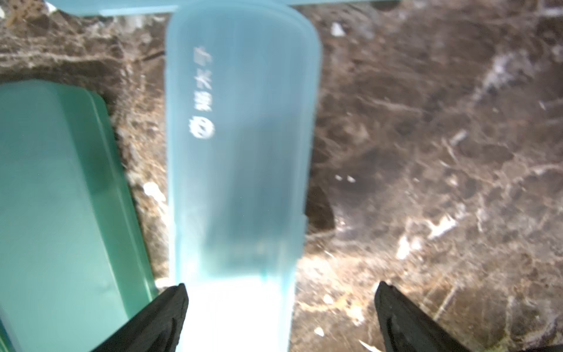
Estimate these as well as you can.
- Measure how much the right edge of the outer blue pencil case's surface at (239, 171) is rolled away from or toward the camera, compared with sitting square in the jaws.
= Away by 2°.
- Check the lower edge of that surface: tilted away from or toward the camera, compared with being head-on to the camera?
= Away.
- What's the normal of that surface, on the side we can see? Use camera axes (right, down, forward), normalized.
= [0.04, 0.20, -0.98]
